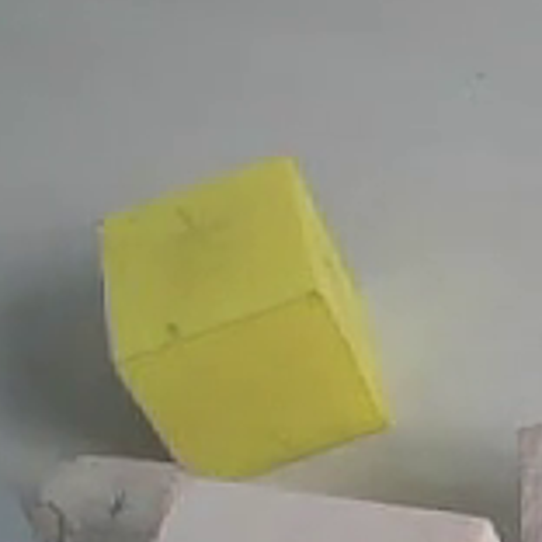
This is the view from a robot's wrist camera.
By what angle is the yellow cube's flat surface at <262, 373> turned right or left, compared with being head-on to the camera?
11 degrees right.

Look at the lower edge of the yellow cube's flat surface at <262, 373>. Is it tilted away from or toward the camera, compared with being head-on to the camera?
Away.

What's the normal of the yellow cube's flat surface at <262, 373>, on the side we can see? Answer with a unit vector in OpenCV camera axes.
(0.13, 0.68, -0.72)

